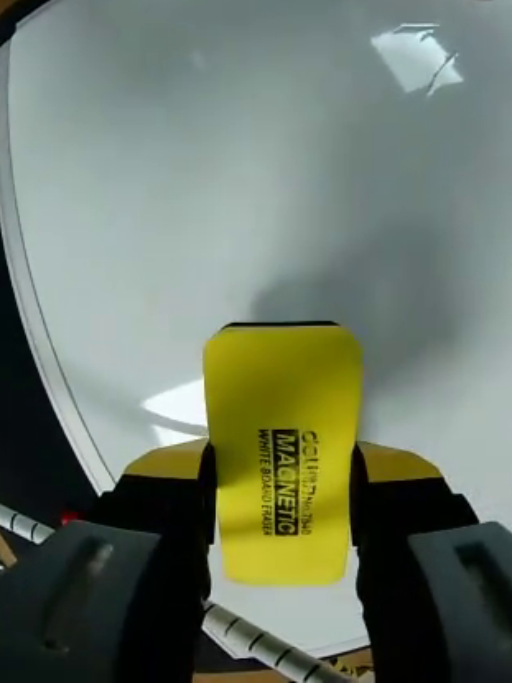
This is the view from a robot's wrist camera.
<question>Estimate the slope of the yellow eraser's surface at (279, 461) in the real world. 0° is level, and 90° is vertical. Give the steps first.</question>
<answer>Normal (right, down, forward): [-0.09, 0.13, -0.99]
Up: [-0.09, 0.11, -0.99]
Result: 1°</answer>
